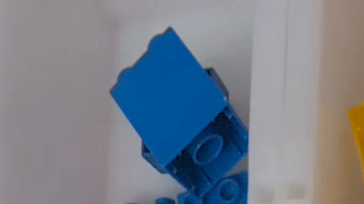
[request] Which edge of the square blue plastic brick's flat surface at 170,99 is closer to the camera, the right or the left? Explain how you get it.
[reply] Normal (right, down, forward): [-0.42, -0.44, -0.80]
Result: Right.
